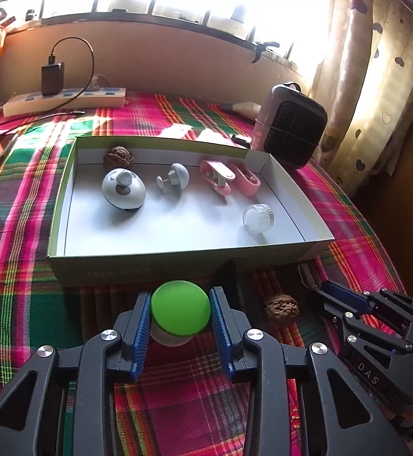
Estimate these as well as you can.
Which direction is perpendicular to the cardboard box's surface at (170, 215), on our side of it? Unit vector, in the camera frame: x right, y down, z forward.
x=0.32, y=-0.63, z=-0.70

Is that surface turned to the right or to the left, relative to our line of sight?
to the right

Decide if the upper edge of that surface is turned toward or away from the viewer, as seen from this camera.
away from the viewer

